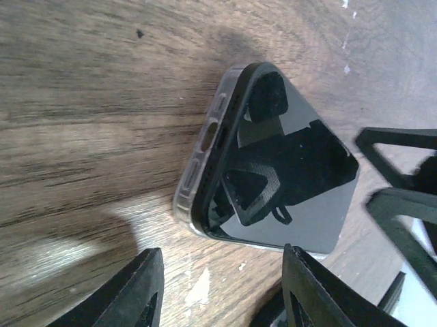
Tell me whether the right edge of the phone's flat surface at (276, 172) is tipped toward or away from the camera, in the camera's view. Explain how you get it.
Normal (right, down, forward): [0.70, 0.17, -0.70]
Result: Away from the camera
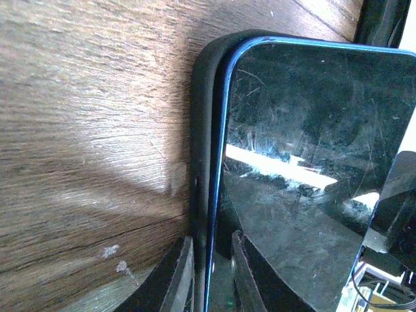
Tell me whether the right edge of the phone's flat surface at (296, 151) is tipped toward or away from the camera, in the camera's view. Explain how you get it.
Normal (right, down, forward): [0.39, 0.35, -0.85]
Result: Away from the camera
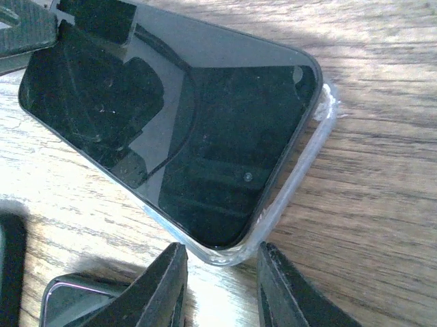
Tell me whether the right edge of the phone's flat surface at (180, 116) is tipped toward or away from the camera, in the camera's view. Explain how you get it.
Normal (right, down, forward): [-0.41, -0.06, -0.91]
Result: Toward the camera
